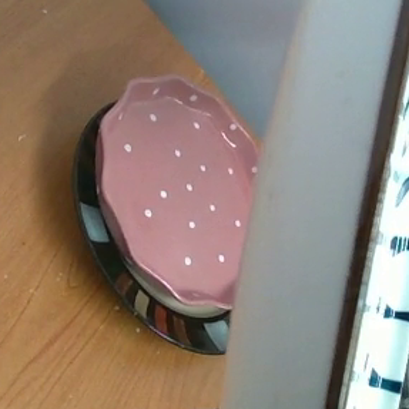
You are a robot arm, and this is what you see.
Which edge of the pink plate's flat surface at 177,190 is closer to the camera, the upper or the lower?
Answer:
lower
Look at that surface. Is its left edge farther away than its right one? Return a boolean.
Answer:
false
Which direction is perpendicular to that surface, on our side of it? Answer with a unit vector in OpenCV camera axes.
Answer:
x=0.71, y=-0.30, z=-0.63
